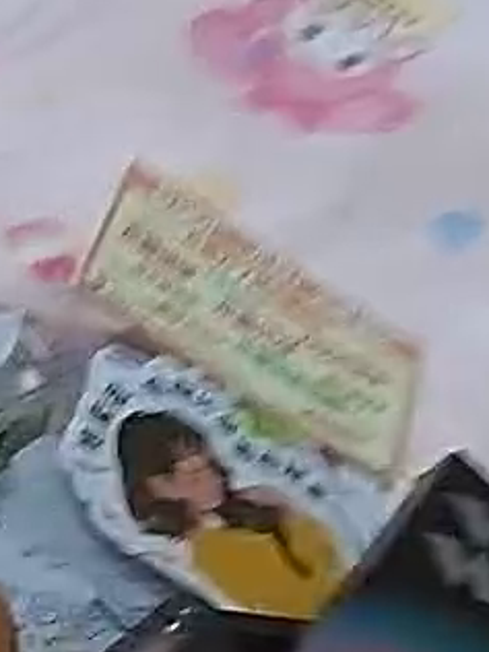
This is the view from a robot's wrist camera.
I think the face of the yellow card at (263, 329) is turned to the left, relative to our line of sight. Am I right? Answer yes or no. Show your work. Normal (right, down, forward): (0.50, -0.48, -0.72)
Result: no
